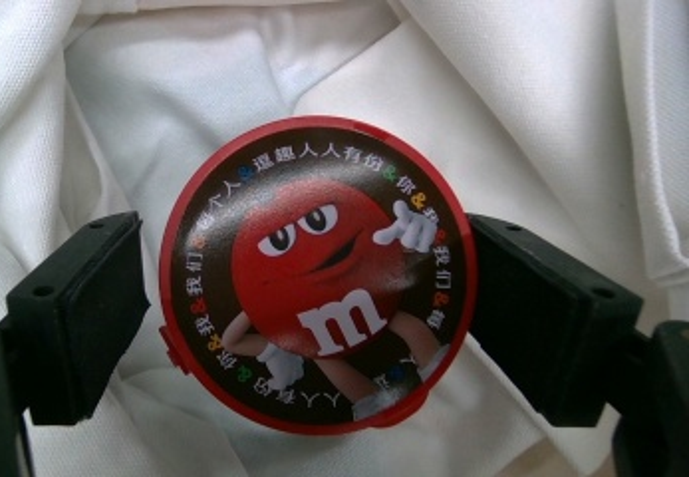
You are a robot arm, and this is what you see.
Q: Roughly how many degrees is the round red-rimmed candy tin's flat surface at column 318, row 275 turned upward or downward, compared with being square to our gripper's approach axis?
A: Upward by 18 deg.
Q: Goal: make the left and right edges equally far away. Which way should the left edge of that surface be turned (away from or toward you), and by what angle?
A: Turn it away from me by 7 deg.
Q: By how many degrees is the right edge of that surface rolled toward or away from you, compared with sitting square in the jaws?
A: Away from me by 1 deg.
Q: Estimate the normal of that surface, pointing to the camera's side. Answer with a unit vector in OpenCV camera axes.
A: (0.19, 0.00, -0.98)
